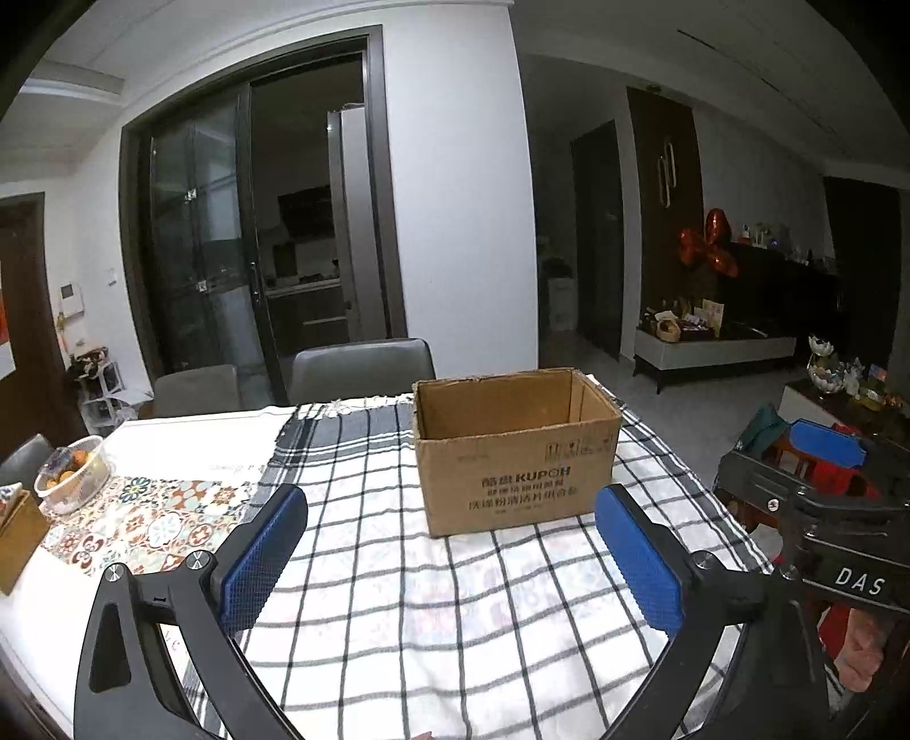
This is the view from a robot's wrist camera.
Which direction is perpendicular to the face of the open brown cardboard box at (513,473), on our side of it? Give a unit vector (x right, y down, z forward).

(0.08, 0.40, -0.91)

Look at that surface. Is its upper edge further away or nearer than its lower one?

nearer

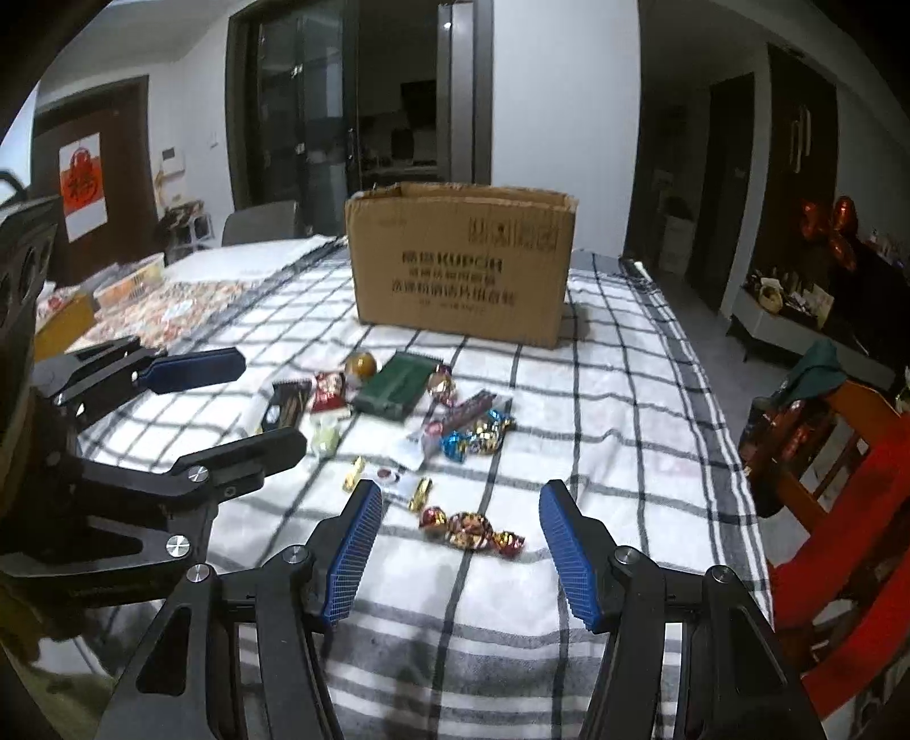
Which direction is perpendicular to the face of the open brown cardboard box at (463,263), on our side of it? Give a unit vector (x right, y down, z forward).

(-0.29, 0.59, -0.76)

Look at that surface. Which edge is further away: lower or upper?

lower

